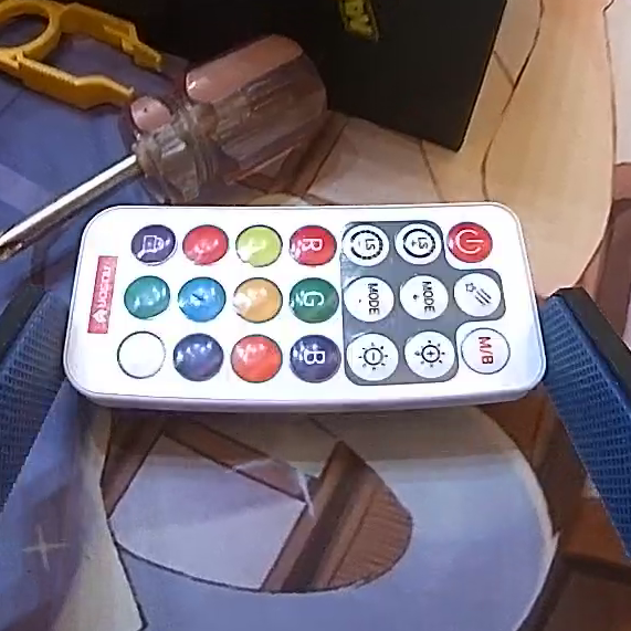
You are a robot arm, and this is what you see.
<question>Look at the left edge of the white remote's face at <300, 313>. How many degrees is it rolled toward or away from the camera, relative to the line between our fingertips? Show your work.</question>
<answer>Normal (right, down, forward): (0.01, -0.40, -0.92)
Line between the fingertips: (1.00, 0.00, 0.02)
Result: 0°</answer>
